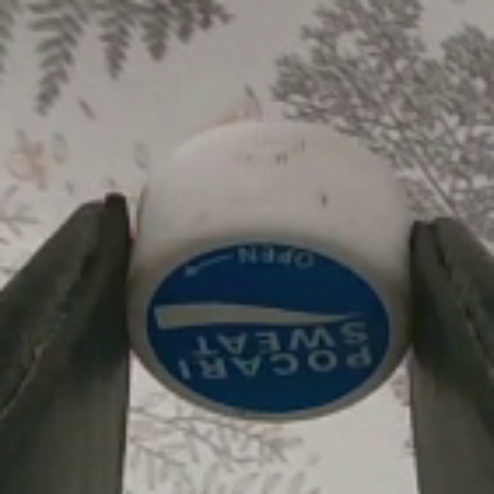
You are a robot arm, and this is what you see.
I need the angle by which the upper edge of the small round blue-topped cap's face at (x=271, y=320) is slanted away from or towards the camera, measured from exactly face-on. 42° towards the camera
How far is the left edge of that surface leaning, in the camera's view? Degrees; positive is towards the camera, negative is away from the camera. -1
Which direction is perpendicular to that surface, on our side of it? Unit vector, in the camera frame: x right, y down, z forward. (-0.02, 0.63, -0.78)
